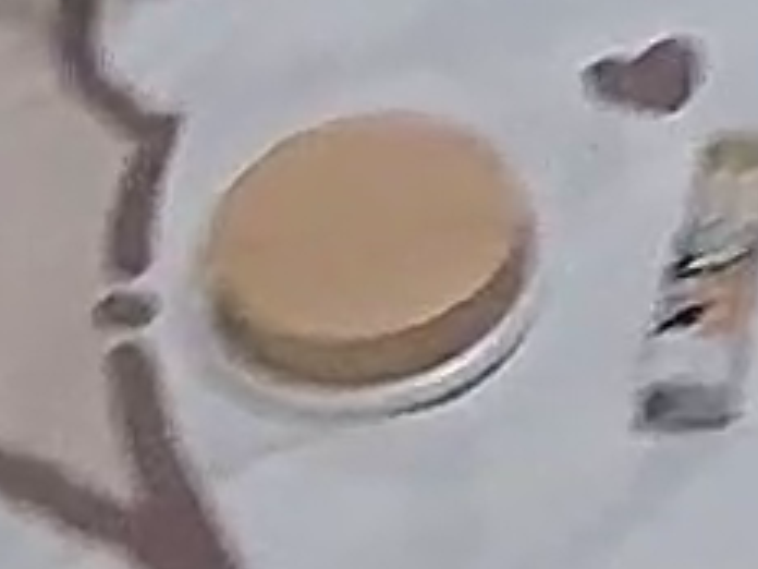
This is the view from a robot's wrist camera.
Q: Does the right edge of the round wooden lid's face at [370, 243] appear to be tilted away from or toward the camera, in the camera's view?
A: toward
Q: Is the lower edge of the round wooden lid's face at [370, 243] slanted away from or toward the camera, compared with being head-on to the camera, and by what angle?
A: toward by 49 degrees
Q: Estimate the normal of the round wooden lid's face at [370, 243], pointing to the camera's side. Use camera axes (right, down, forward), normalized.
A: (-0.16, -0.73, -0.66)
